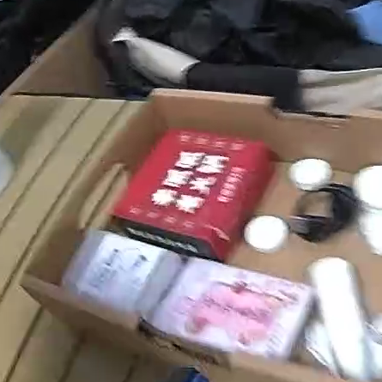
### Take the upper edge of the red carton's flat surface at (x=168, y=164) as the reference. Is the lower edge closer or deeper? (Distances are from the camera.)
Closer.

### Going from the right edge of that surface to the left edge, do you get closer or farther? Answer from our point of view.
Farther.

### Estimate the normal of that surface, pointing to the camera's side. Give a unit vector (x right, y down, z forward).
[-0.39, -0.62, -0.68]

